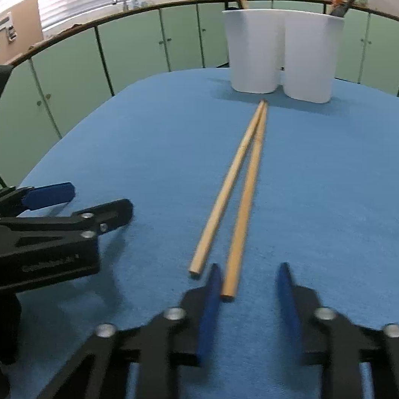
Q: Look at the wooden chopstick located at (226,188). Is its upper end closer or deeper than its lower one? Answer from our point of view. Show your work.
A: Ends: upper (264,100); lower (193,277)
Axis, lower to upper (right, down, forward): [0.35, -0.73, 0.59]
Result: Deeper
